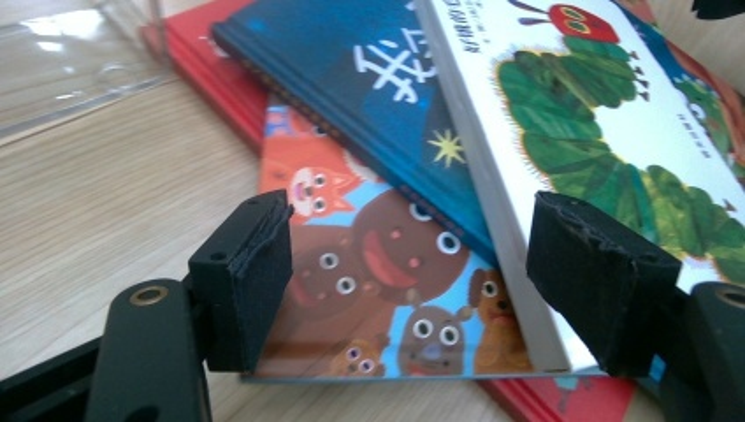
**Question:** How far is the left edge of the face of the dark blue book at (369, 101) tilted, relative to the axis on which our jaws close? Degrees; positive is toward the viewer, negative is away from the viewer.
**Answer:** 15

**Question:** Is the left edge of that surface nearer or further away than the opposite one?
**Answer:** nearer

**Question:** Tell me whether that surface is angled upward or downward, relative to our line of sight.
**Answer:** up

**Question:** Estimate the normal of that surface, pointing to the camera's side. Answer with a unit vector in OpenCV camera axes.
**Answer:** x=0.27, y=-0.40, z=-0.88

